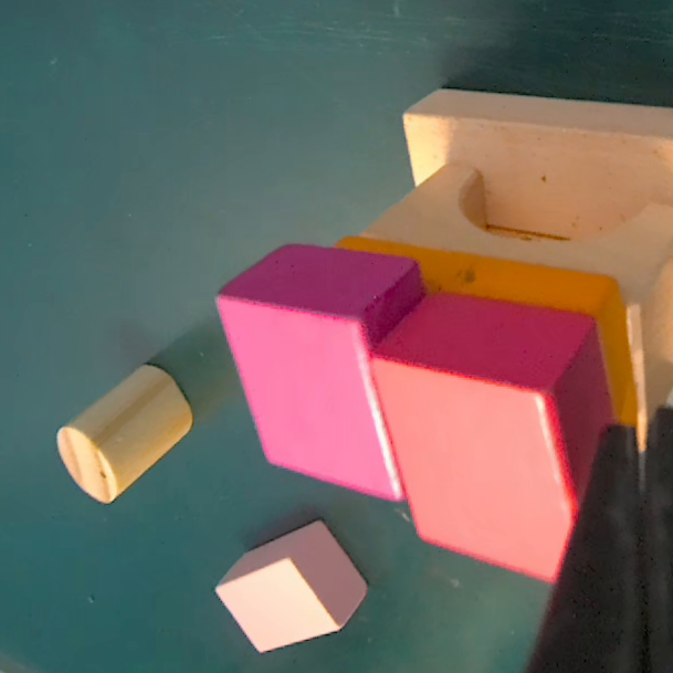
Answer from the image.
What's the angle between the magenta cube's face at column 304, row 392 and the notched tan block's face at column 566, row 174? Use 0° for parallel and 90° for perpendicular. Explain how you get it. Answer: Normal (right, down, forward): x=-0.65, y=0.54, z=-0.54
Other normal: x=-0.66, y=0.51, z=-0.55
Result: 2°.
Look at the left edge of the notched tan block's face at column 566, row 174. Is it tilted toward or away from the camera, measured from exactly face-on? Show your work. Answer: Normal (right, down, forward): x=-0.66, y=0.51, z=-0.55
Result: Away from the camera.
